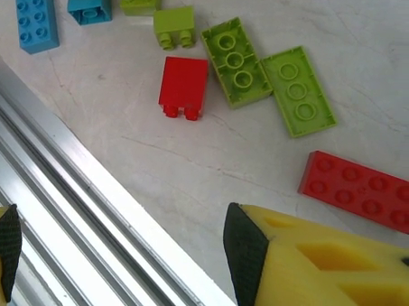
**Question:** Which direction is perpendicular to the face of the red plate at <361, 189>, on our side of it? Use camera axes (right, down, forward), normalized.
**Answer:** [-0.04, -0.10, -0.99]

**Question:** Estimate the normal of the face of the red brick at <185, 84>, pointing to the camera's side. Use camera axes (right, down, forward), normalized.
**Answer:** [-0.03, -0.07, -1.00]

